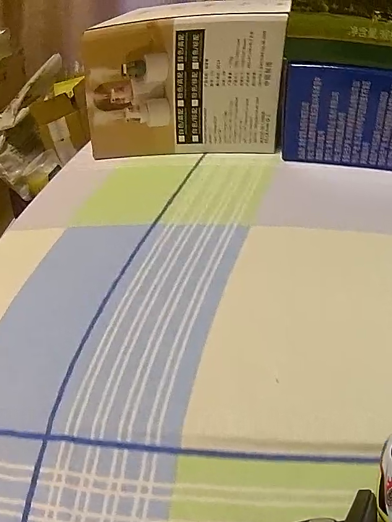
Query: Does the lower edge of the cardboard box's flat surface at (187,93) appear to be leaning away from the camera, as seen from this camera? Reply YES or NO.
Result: YES
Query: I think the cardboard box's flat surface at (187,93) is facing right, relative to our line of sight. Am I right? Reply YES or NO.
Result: NO
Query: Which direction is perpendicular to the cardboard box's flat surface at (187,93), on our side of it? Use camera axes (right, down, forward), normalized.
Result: (-0.16, 0.59, -0.79)
